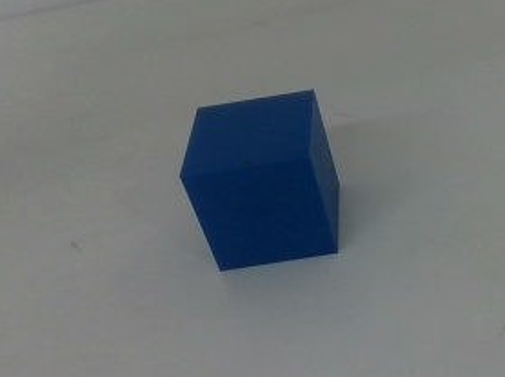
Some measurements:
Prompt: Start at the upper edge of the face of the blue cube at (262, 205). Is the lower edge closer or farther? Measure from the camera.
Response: Farther.

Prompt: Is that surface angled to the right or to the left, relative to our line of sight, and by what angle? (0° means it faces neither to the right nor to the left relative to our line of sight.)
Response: To the left by 2 degrees.

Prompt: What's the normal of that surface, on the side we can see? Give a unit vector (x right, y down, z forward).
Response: x=-0.04, y=0.65, z=-0.76

